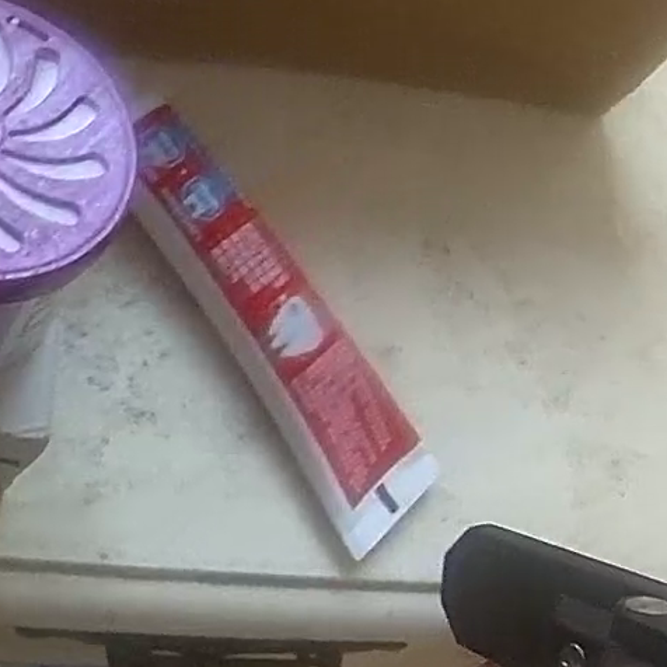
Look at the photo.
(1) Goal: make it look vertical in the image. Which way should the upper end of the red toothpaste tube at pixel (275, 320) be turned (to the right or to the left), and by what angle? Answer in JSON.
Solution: {"turn": "right", "degrees": 34}
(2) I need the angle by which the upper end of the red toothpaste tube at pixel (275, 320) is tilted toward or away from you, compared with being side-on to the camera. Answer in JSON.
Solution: {"direction": "toward", "degrees": 3}
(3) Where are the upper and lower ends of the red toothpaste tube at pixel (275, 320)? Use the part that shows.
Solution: (129, 120) and (404, 530)
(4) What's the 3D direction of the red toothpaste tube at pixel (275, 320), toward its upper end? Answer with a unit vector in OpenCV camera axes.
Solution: (-0.57, -0.82, -0.10)
